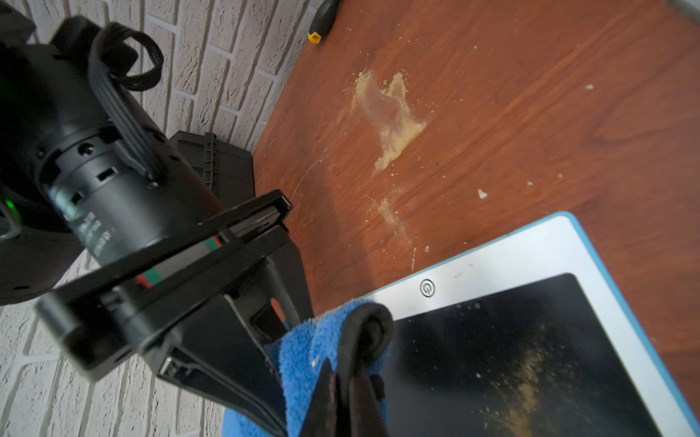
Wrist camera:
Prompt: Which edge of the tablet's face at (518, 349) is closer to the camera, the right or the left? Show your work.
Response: Normal (right, down, forward): (-0.78, -0.11, -0.62)
Result: right

